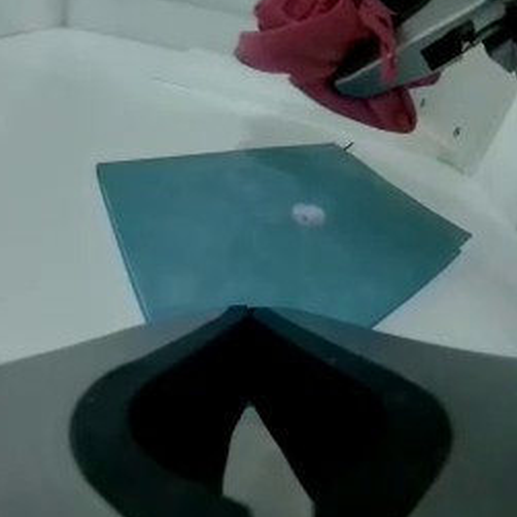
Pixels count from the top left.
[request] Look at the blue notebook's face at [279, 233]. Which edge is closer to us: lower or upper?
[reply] lower
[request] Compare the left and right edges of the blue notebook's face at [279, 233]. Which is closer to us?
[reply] left
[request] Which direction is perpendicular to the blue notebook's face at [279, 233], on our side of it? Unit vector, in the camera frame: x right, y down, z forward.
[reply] [0.25, -0.65, -0.71]
